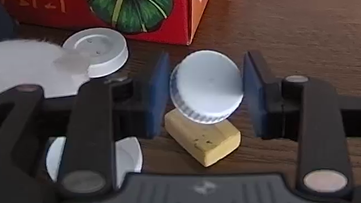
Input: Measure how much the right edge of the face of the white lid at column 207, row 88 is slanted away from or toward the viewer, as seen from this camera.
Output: away by 9 degrees
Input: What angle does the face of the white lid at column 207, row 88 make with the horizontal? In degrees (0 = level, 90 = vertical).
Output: 29 degrees
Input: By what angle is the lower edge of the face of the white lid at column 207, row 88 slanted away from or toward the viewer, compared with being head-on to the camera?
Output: toward by 20 degrees
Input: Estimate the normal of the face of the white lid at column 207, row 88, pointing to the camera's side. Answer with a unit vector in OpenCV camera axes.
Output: [0.09, -0.31, -0.95]
